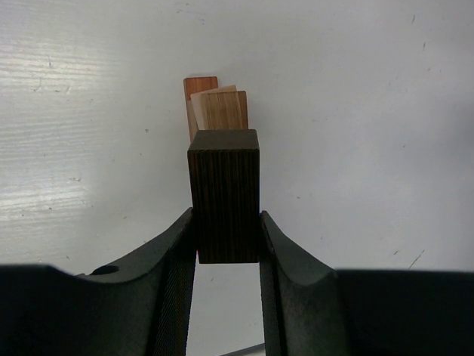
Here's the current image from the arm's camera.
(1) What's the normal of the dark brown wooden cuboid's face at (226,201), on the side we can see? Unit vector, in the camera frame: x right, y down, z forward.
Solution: [0.05, 0.41, -0.91]
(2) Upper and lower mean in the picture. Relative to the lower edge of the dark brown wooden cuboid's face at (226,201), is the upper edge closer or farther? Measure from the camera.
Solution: closer
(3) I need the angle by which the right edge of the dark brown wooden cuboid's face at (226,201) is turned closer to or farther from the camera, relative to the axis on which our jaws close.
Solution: farther from the camera by 4 degrees
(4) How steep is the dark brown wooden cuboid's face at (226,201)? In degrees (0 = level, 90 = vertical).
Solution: 18 degrees
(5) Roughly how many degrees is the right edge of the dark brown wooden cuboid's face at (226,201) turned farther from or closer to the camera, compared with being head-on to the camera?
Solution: farther from the camera by 1 degree
